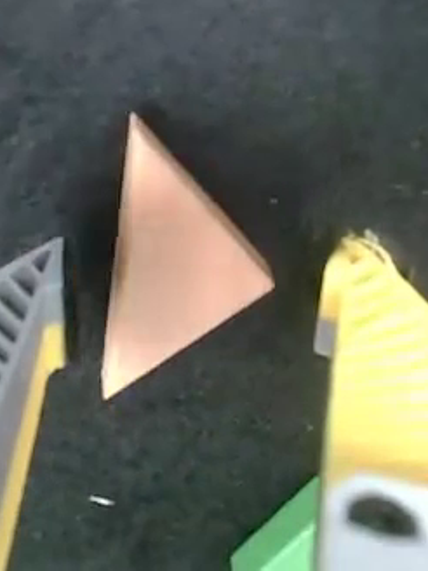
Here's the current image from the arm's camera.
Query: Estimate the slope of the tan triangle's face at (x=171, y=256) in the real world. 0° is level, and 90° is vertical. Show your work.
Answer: Normal (right, down, forward): x=0.24, y=0.37, z=-0.90
Up: x=0.13, y=0.55, z=-0.83
Result: 12 degrees
